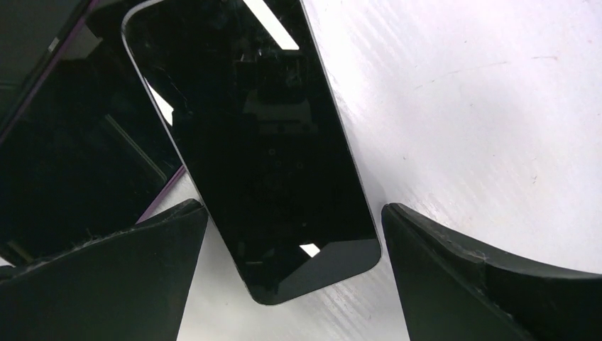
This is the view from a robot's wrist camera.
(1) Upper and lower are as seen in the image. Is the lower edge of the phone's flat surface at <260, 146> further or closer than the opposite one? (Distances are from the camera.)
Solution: further
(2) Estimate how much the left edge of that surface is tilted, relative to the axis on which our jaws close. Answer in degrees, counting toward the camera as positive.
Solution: 6
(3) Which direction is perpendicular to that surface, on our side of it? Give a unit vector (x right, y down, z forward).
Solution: (0.12, 0.24, -0.96)
